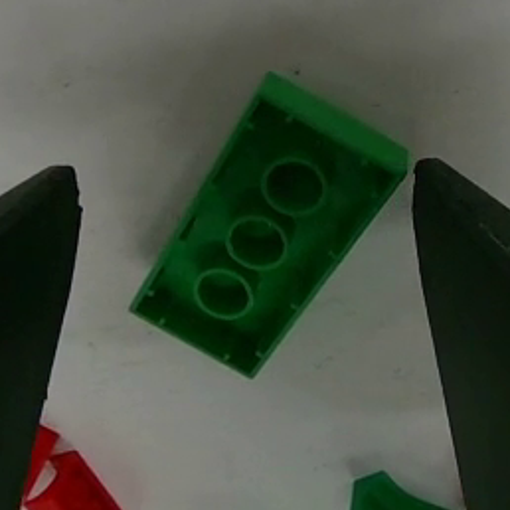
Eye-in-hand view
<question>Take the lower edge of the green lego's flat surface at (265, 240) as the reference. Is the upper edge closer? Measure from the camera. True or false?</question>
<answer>True.</answer>
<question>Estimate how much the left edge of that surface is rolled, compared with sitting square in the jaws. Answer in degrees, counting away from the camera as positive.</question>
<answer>13</answer>
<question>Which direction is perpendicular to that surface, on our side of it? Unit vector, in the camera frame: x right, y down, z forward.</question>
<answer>x=-0.25, y=0.56, z=-0.79</answer>
